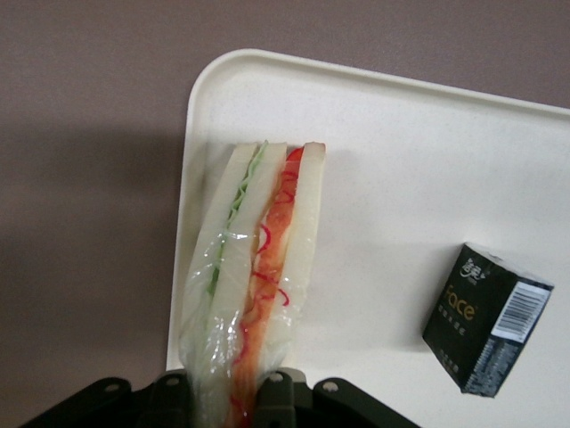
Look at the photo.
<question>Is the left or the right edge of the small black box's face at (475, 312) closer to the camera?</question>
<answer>right</answer>
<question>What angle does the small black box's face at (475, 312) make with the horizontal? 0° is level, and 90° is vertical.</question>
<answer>87°</answer>
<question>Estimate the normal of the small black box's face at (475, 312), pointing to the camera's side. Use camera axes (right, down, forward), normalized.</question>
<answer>(-0.95, -0.26, -0.16)</answer>
